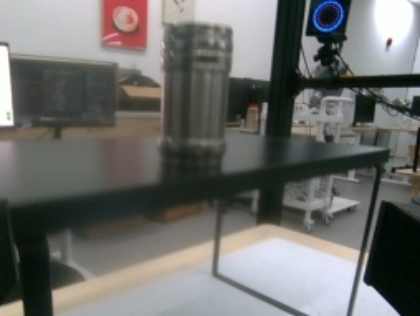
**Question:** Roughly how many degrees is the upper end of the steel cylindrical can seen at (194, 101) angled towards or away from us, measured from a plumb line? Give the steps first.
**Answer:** Ends: upper (196, 22); lower (192, 173)
Axis, lower to upper (right, down, forward): x=0.03, y=-0.99, z=-0.13
Up: x=0.07, y=-0.99, z=-0.15
Result: 1° away

